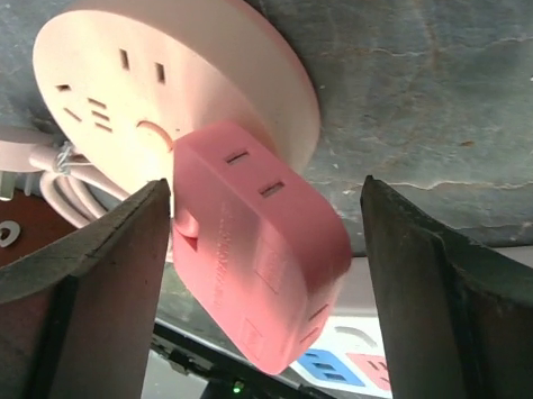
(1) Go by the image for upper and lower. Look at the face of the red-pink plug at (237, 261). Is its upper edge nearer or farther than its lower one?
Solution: nearer
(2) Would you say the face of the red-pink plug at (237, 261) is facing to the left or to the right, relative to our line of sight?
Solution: left
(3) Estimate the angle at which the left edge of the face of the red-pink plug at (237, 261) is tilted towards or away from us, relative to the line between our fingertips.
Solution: away by 44 degrees
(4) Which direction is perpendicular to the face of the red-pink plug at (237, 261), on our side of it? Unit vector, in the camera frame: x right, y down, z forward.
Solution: x=-0.70, y=0.43, z=-0.56
